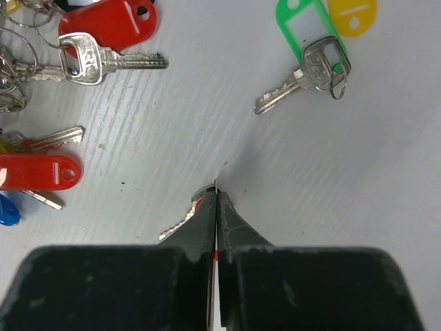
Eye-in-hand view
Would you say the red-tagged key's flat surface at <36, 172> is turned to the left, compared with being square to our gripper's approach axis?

no

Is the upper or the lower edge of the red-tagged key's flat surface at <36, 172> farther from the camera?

lower

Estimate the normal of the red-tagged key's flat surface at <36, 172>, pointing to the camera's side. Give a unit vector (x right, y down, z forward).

(0.35, 0.38, -0.86)

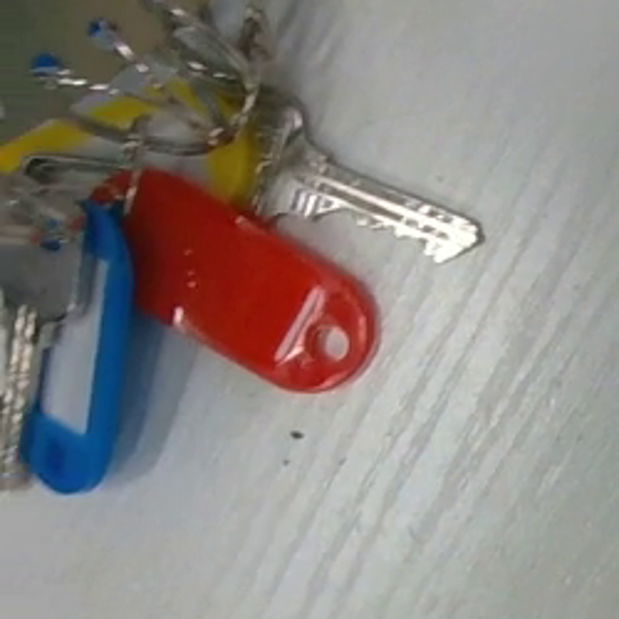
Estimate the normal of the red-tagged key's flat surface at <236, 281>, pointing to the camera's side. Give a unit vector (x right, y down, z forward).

(-0.38, -0.03, -0.92)

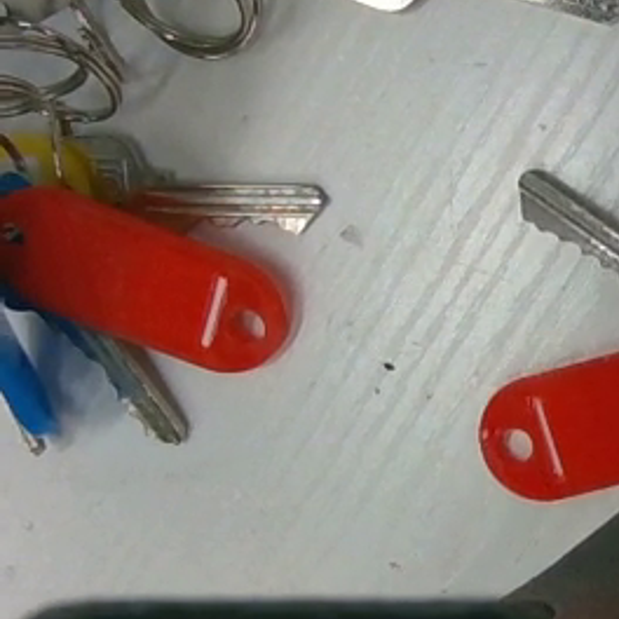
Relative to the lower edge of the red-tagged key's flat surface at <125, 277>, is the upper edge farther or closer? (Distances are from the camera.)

closer

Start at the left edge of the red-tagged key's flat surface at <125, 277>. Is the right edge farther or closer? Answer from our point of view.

closer

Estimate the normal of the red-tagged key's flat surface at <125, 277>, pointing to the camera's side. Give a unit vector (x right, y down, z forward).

(-0.37, 0.25, -0.89)

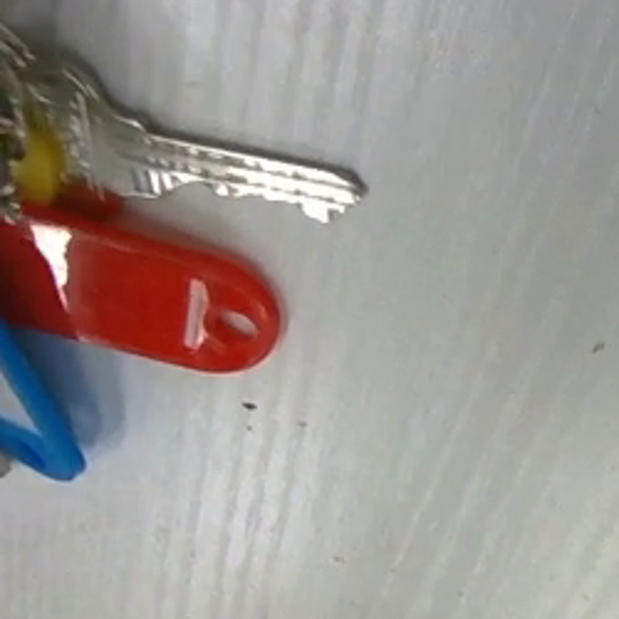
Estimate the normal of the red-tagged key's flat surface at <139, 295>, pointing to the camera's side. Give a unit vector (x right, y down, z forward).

(-0.25, 0.56, -0.79)

